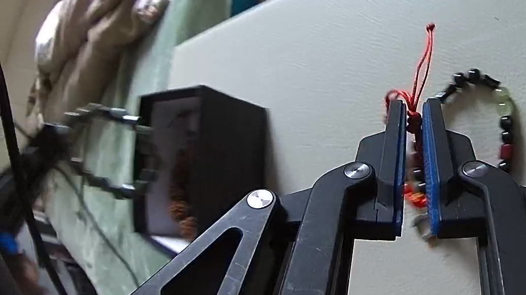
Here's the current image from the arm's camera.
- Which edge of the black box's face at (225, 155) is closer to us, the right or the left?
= the left edge
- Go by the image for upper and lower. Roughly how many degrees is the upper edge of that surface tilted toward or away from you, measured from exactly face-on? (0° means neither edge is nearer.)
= toward me by 2 degrees
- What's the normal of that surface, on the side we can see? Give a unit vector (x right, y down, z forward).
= (0.71, 0.00, -0.71)
